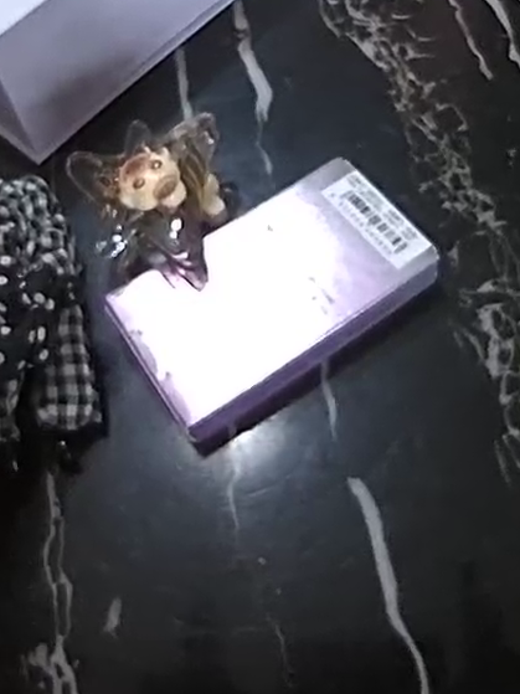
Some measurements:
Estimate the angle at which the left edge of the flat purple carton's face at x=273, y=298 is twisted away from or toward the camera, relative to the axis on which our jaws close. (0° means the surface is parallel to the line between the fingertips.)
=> 6° away from the camera
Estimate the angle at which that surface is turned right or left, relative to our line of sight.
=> 7° left
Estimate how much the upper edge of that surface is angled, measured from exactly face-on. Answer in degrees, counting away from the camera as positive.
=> 28
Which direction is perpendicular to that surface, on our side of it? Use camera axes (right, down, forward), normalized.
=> (-0.13, -0.41, -0.90)
